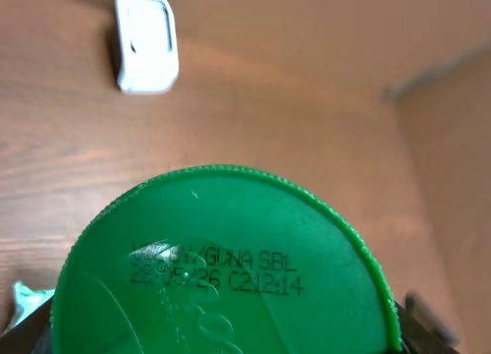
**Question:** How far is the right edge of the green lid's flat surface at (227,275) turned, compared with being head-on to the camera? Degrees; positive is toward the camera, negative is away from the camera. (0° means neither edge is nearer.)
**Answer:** -3

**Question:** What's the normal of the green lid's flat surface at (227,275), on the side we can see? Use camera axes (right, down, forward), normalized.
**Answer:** [0.10, -0.21, -0.97]

